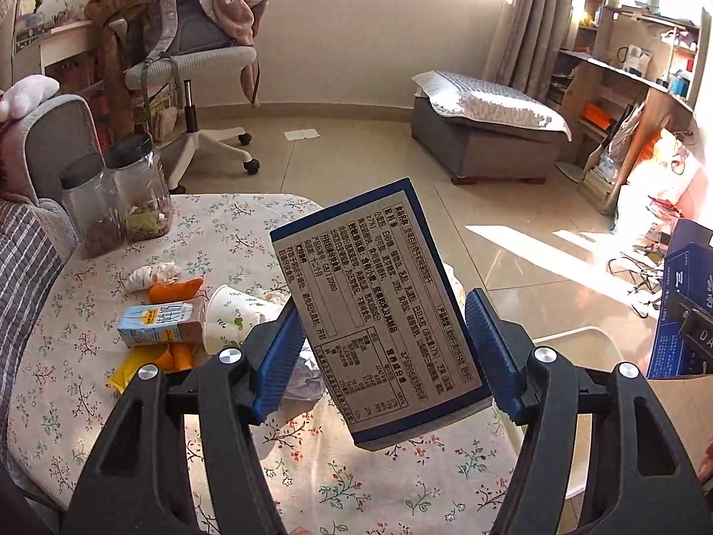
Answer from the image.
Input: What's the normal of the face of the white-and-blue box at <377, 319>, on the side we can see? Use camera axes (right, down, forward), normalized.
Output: x=-0.11, y=-0.08, z=-0.99
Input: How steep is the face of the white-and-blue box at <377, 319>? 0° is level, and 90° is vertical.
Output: 41 degrees.
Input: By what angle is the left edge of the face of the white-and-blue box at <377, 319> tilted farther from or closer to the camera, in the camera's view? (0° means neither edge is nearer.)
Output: Farther by 3 degrees.
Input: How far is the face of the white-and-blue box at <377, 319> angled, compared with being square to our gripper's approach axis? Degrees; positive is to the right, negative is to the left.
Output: -2
